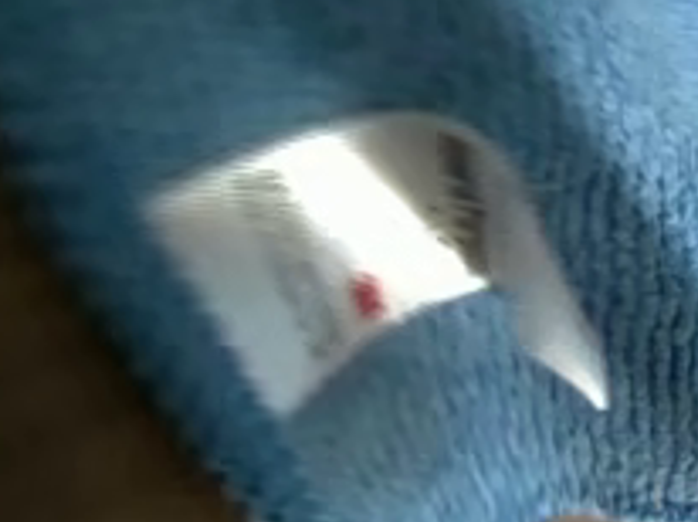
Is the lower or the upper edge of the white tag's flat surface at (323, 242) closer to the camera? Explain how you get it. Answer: Normal (right, down, forward): x=0.66, y=0.14, z=-0.74
Result: upper
